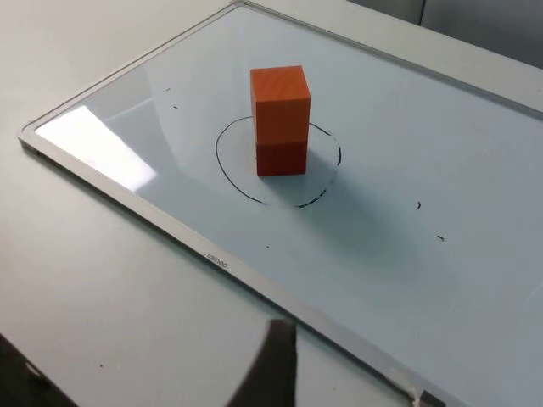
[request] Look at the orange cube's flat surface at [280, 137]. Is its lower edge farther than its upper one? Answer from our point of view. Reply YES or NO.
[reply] YES
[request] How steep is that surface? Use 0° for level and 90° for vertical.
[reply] 86 degrees
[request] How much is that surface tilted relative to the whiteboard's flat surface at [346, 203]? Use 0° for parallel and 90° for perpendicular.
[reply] 86 degrees
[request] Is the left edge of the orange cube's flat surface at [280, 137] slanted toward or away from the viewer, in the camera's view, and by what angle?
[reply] 8 degrees toward the viewer
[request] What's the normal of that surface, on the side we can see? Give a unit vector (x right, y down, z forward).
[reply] (0.09, 0.78, -0.62)
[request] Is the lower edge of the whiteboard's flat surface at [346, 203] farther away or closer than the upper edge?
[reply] closer
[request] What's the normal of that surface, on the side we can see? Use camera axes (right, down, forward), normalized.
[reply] (0.01, -0.68, -0.74)
